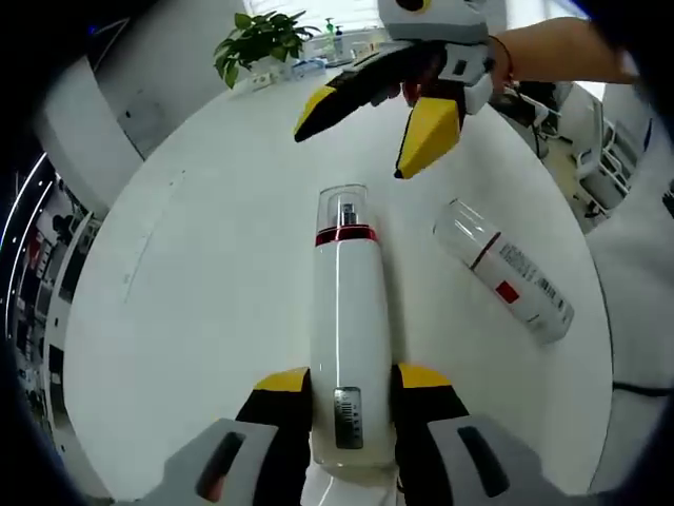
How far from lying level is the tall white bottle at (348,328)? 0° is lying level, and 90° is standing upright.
1°
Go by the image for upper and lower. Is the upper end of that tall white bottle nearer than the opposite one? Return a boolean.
False
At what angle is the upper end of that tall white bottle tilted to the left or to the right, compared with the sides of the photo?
To the left by 2°
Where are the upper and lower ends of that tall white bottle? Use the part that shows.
(342,185) and (353,468)
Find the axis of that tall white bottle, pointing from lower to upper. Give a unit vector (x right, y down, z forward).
x=-0.01, y=-0.85, z=0.53
